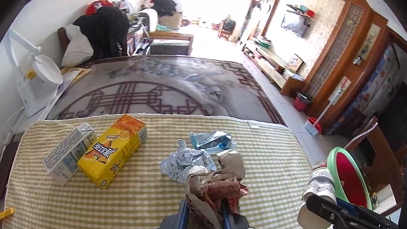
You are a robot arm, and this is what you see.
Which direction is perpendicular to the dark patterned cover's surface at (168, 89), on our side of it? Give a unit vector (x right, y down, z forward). x=0.20, y=-0.75, z=-0.63
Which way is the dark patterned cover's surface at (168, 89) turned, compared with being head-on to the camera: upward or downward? Up
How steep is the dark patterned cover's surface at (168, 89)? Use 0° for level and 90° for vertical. 0 degrees
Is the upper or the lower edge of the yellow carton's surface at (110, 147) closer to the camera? Lower
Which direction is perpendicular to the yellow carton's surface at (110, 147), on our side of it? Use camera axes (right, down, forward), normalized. x=0.21, y=-0.76, z=-0.62
